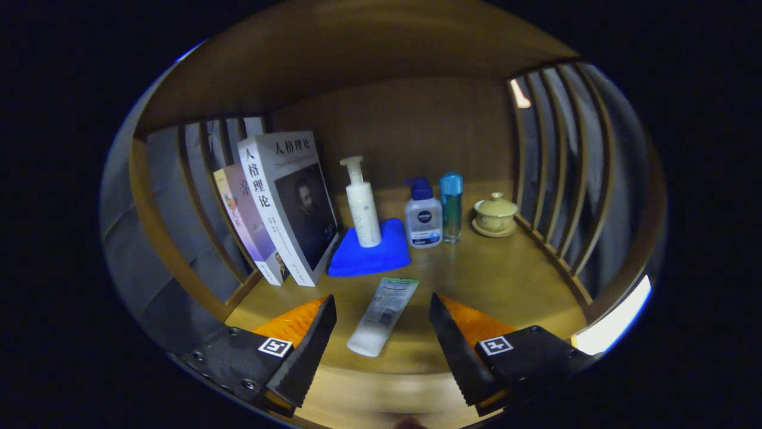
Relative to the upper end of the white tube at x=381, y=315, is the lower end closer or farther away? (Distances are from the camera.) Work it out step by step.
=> Ends: lower x=360, y=354; upper x=401, y=274
Axis, upper to lower (right, down, forward): (-0.37, 0.47, -0.80)
Result: Closer
